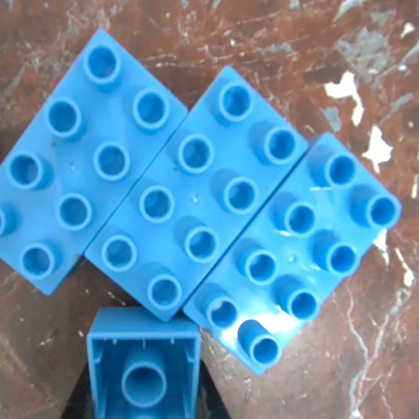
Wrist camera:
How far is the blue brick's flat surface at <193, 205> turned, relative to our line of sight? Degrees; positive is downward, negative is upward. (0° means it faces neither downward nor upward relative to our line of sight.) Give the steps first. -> Normal (right, down, forward): x=0.27, y=0.03, z=-0.96
Result: 1
